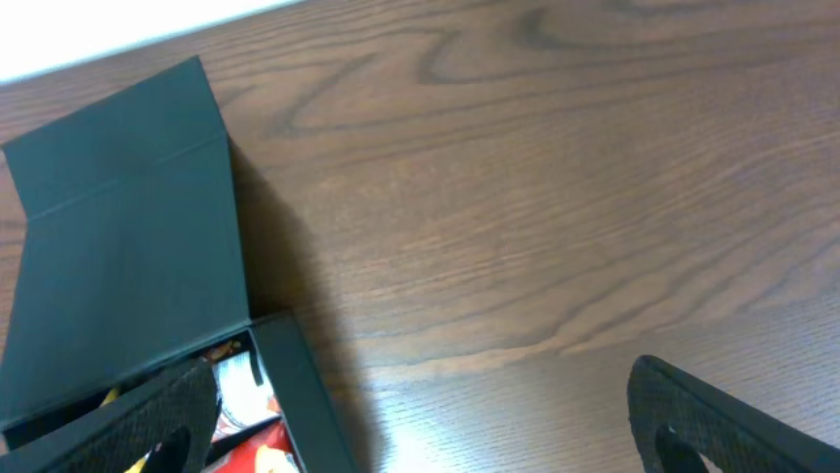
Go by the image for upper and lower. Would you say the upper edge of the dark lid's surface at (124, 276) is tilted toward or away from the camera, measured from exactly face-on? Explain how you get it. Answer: Normal (right, down, forward): (-0.24, -0.45, -0.86)
Result: Away
